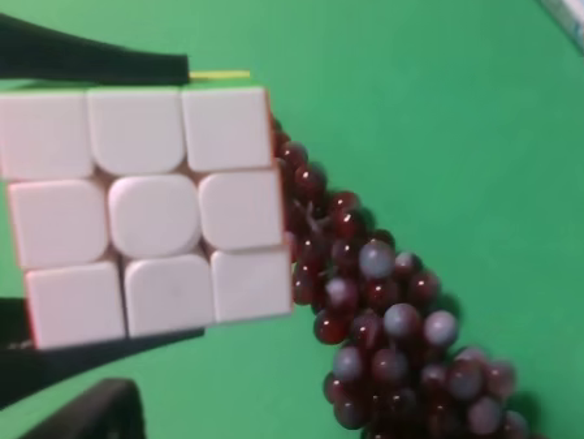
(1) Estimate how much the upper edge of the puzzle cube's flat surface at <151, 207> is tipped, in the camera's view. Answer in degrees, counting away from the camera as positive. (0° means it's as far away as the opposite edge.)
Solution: -17
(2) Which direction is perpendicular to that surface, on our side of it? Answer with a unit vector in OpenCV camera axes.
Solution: (0.07, 0.31, -0.95)
